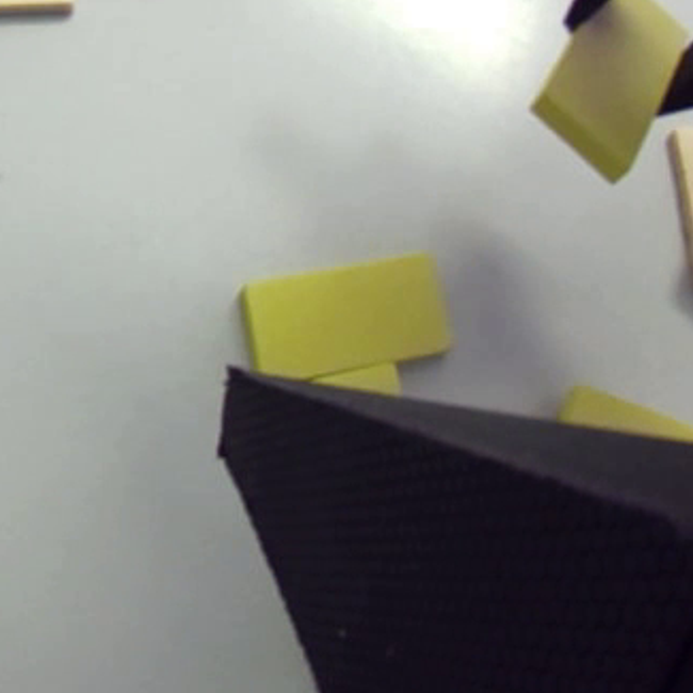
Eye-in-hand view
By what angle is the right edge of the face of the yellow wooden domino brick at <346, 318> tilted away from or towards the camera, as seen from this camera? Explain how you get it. Normal (right, down, forward): [0.28, -0.20, -0.94]
Result: 16° away.
